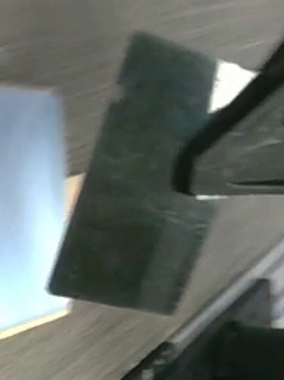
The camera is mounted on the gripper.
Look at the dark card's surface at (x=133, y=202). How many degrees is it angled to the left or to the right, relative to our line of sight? 26 deg right
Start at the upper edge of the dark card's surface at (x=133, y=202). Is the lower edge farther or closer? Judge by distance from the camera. farther
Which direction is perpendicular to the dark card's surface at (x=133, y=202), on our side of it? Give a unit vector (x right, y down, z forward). [0.44, 0.18, -0.88]
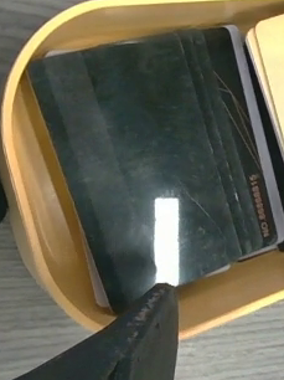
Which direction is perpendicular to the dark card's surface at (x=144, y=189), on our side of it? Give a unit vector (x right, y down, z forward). [0.25, 0.04, -0.97]
